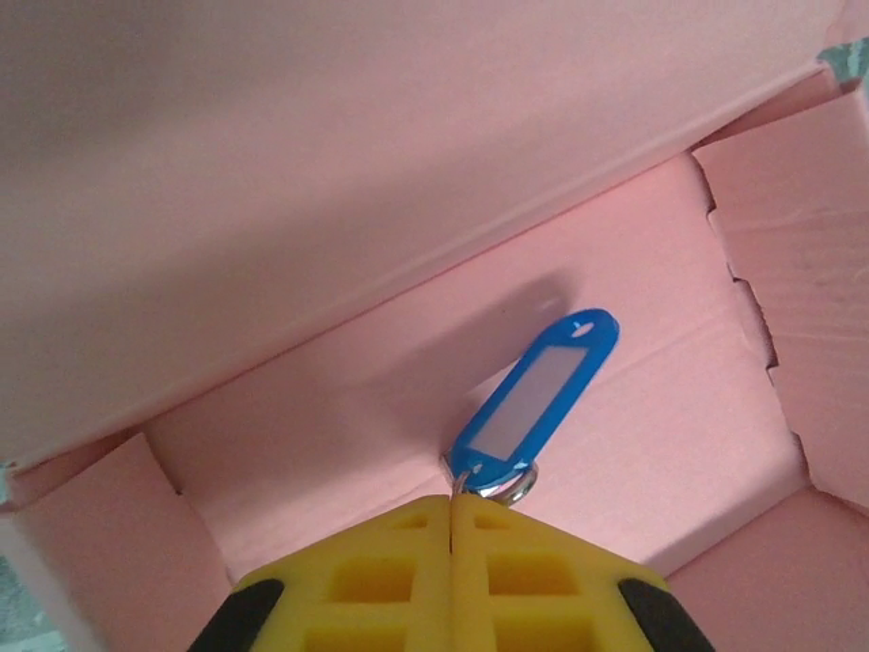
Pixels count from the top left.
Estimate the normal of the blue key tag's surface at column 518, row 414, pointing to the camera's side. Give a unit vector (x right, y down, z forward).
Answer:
(-0.66, -0.65, -0.38)
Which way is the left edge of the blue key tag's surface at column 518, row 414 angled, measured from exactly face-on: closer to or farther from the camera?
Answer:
farther
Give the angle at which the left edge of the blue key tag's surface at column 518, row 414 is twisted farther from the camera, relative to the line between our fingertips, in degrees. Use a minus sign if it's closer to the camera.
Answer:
40
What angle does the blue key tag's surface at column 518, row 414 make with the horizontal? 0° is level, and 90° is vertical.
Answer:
80 degrees
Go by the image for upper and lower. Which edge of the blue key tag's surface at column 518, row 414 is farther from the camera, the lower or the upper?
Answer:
upper
